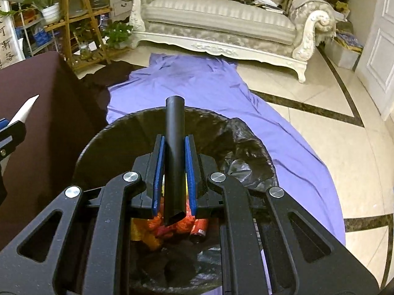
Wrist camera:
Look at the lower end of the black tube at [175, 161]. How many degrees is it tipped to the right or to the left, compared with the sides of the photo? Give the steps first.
Ends: lower [176, 225]; upper [175, 95]
Result: 0 deg

